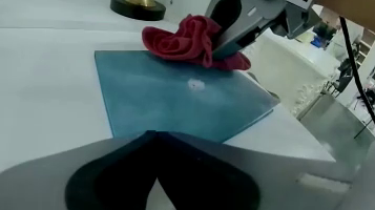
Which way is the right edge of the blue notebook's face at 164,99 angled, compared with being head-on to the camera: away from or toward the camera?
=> Away.
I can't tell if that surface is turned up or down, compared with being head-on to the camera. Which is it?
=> Up.
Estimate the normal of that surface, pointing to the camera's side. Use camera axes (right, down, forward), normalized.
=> (0.39, -0.63, -0.67)
